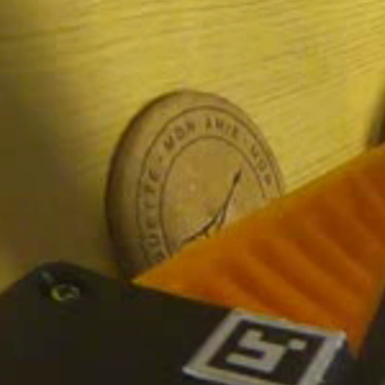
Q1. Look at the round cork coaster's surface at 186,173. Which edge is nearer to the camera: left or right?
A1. The left edge.

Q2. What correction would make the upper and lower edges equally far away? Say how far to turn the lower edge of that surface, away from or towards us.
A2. Turn it away from us by 6 deg.

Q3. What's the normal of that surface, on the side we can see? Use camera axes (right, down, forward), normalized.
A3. [0.80, -0.06, -0.60]

